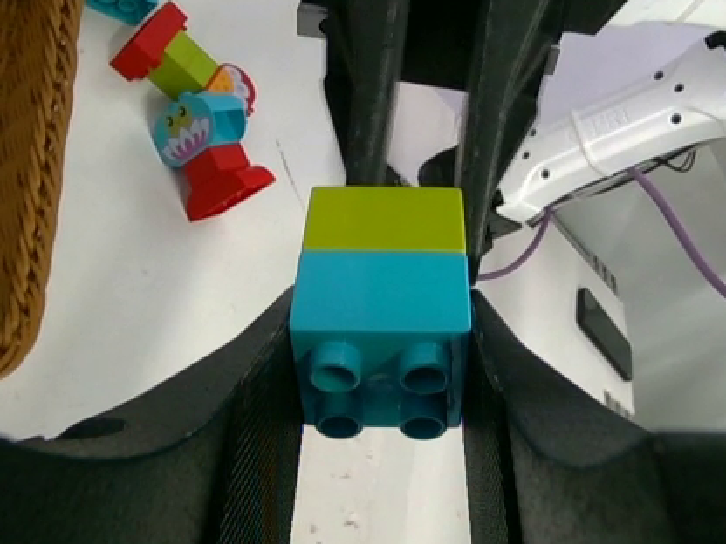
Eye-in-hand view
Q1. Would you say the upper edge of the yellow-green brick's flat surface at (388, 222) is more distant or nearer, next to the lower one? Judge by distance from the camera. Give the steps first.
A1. Normal (right, down, forward): (-0.03, -0.68, -0.73)
Result: More distant.

